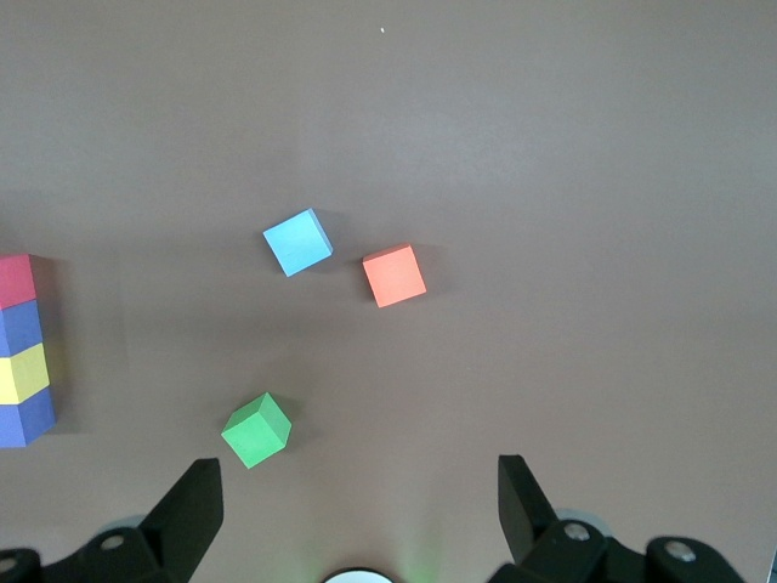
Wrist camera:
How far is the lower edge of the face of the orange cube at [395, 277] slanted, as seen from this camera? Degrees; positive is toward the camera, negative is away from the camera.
-9

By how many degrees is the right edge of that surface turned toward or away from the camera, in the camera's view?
away from the camera by 3 degrees

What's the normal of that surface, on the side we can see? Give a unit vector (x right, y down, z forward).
(0.04, 0.19, -0.98)

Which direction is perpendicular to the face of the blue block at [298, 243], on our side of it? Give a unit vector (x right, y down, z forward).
(0.06, 0.20, -0.98)

